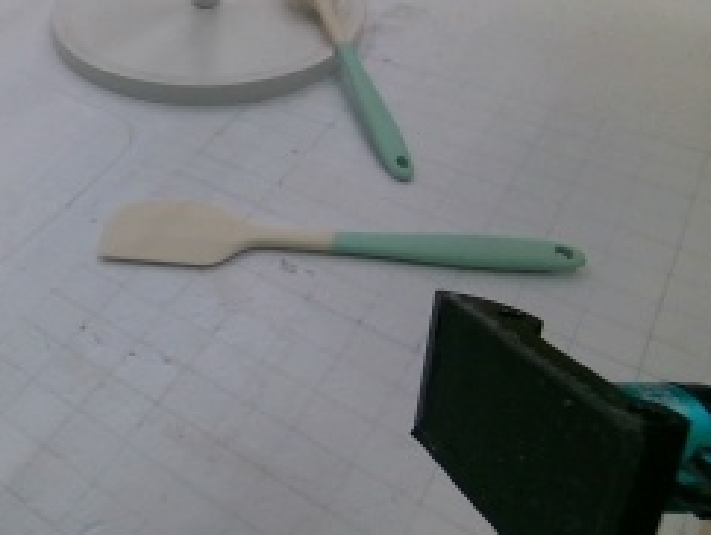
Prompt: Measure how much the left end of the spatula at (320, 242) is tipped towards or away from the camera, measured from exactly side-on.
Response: 4 degrees towards the camera

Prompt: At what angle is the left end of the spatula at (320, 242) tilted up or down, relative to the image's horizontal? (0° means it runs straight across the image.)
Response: 4 degrees up

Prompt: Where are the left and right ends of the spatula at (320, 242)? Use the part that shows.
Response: (101, 227) and (583, 260)

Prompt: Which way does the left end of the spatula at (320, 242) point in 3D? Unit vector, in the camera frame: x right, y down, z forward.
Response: x=-0.99, y=-0.08, z=-0.11

